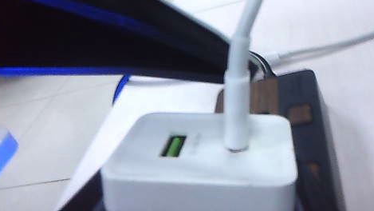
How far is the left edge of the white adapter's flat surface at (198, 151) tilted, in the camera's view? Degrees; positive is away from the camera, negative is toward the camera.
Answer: 5
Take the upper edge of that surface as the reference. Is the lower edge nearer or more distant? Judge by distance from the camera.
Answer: Nearer.
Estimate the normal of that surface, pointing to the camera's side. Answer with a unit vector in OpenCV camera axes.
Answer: [-0.06, -0.86, -0.51]
